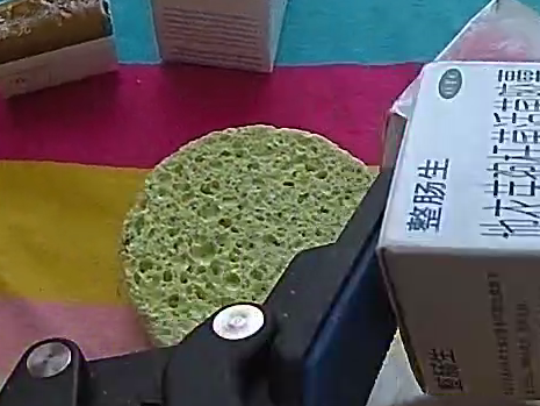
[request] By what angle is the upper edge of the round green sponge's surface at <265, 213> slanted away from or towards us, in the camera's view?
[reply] 31 degrees away.
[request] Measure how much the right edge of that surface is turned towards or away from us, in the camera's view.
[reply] 4 degrees towards.
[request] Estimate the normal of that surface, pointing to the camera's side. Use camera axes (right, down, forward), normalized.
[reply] x=-0.06, y=-0.53, z=-0.85
